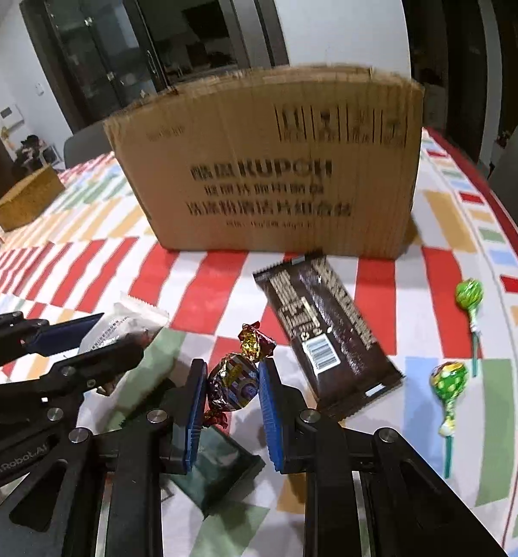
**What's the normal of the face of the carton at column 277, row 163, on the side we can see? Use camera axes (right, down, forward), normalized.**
[-0.21, 0.78, -0.60]

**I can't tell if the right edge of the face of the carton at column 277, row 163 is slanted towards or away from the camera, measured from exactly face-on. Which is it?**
towards the camera

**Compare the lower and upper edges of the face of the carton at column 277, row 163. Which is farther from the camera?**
the lower edge

